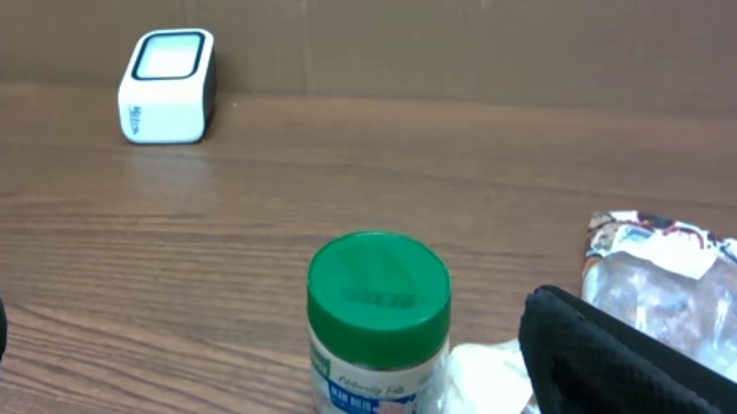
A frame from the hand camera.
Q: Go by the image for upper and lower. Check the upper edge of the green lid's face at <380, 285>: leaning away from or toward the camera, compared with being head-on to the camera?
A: away
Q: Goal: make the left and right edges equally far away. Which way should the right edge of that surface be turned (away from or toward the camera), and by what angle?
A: turn it 2° toward the camera
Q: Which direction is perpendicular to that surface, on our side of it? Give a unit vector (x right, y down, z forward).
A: x=0.00, y=-0.78, z=-0.63
